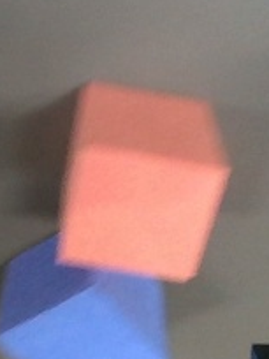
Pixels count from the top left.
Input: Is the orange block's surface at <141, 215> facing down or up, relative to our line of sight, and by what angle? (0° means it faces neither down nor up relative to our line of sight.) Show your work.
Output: Normal (right, down, forward): x=0.04, y=0.51, z=-0.86
Result: 34 degrees down
